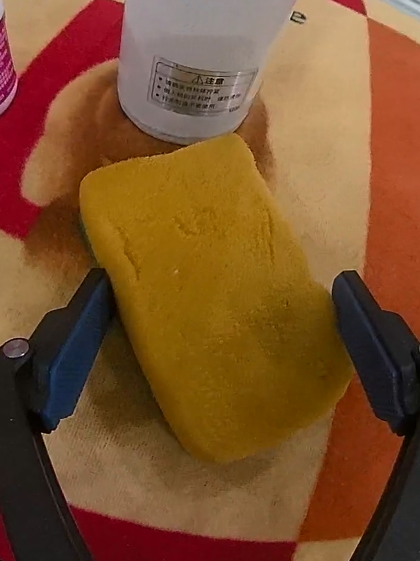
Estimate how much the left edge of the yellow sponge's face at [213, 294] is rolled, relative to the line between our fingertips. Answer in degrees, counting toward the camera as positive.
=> 12
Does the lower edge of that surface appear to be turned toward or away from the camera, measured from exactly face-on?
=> Toward the camera
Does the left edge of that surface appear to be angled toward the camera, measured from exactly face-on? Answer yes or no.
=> Yes
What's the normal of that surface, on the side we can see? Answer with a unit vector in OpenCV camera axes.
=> [0.19, -0.27, -0.94]
